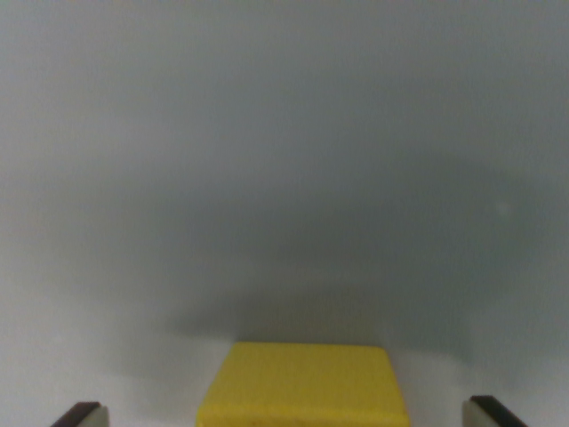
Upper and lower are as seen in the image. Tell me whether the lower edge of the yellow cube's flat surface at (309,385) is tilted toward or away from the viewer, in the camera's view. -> Toward the viewer.
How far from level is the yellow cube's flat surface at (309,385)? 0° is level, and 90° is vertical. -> 90°.
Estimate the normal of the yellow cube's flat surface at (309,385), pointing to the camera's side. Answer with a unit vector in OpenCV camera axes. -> [0.04, -1.00, -0.09]
